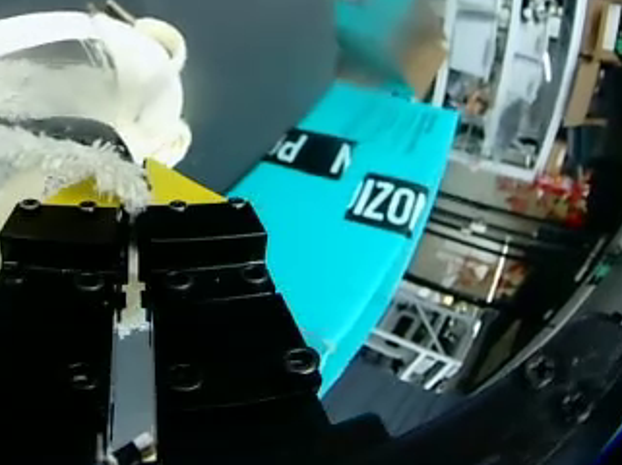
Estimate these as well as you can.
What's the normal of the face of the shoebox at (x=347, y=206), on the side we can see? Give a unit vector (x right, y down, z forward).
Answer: x=0.05, y=-0.60, z=-0.80
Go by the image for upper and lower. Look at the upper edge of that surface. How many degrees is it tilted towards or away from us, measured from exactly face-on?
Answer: 41° away
